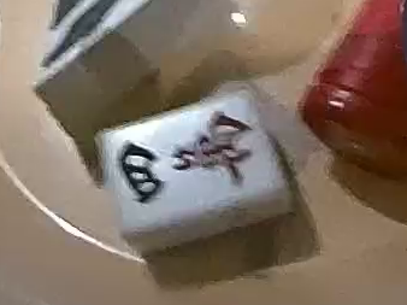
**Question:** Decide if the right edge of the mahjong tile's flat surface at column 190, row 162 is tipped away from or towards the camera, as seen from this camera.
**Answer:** Towards the camera

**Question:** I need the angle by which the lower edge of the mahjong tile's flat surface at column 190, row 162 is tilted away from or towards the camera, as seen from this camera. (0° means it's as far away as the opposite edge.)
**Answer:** Towards the camera by 22 degrees

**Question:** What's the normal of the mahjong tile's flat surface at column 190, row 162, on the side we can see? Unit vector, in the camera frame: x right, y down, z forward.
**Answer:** x=-0.19, y=-0.38, z=-0.91

